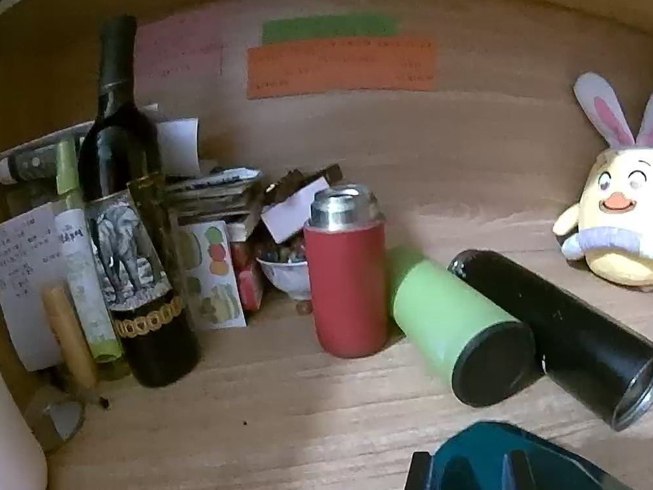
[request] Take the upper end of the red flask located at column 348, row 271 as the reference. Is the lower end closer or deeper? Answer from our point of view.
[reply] Deeper
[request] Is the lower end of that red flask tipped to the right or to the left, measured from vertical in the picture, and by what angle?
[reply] To the right by 2°
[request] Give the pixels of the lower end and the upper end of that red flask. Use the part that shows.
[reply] column 352, row 357 and column 347, row 184
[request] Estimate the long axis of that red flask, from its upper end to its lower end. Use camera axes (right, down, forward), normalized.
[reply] x=0.06, y=0.96, z=0.28
